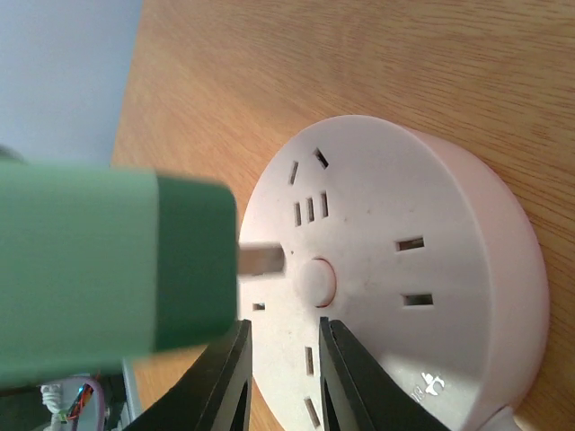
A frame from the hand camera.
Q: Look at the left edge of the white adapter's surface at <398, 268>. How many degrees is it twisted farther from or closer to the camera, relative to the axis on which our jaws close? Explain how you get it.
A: Normal (right, down, forward): x=-0.77, y=-0.04, z=-0.64
Line between the fingertips: x=1.00, y=0.00, z=0.00
Result: Farther from the camera by 50°.
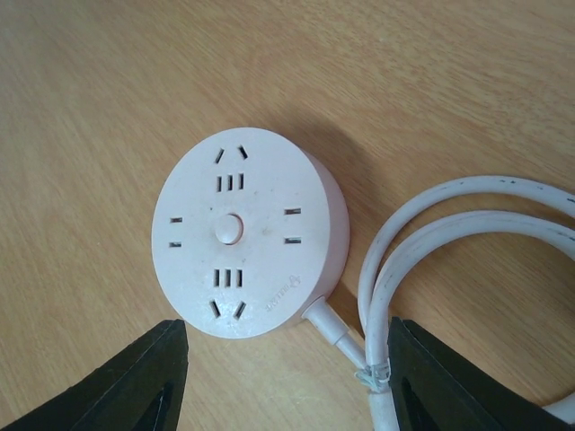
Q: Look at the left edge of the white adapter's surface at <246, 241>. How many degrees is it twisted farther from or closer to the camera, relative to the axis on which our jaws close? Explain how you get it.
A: Normal (right, down, forward): x=-0.42, y=-0.13, z=-0.90
Line between the fingertips: x=1.00, y=0.00, z=0.00
Result: Farther from the camera by 24°.
